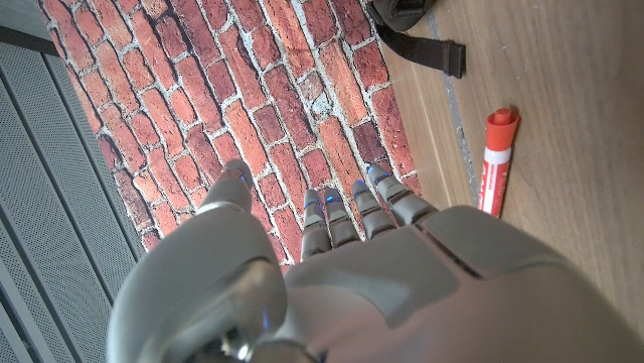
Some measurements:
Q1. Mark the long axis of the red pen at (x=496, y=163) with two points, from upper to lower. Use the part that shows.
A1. (x=504, y=108) and (x=488, y=215)

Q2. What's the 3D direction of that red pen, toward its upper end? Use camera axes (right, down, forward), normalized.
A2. (-0.35, -0.73, -0.59)

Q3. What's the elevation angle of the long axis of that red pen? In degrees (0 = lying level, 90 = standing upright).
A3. 1°

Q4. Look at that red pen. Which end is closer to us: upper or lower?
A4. the upper end

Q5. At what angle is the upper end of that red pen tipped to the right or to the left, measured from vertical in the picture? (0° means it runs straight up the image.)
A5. to the right by 8°

